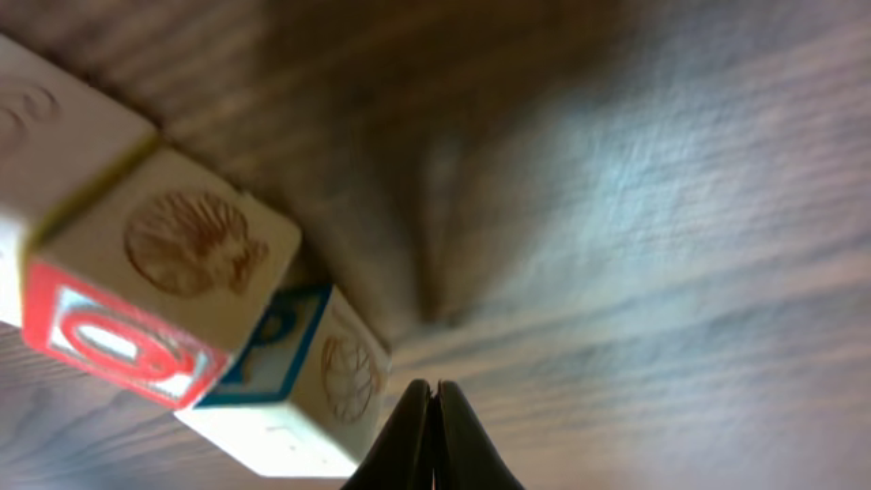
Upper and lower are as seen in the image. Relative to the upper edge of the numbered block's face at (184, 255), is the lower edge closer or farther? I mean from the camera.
closer
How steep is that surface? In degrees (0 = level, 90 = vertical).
84°
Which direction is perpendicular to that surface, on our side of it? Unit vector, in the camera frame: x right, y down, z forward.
[0.61, -0.45, -0.65]
